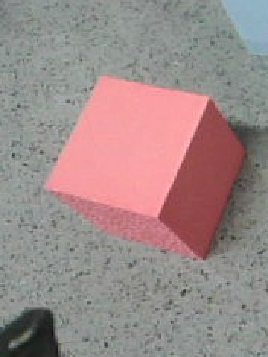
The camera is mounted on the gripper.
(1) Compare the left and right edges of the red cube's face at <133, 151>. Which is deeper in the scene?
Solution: left
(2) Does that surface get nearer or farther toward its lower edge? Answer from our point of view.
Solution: nearer
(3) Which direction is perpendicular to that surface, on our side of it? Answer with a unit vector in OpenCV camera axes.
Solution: (-0.40, -0.40, -0.83)
